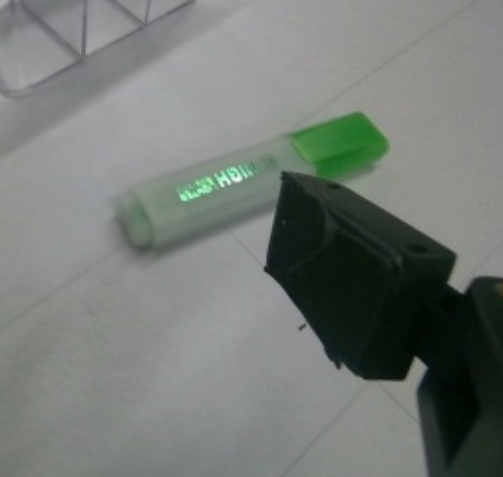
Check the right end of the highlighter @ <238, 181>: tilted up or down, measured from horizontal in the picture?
Up

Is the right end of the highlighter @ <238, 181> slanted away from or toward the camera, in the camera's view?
Away

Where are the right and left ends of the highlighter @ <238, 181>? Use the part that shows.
<381, 124> and <121, 227>

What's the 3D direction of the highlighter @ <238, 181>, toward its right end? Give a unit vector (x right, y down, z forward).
[0.79, -0.36, 0.50]

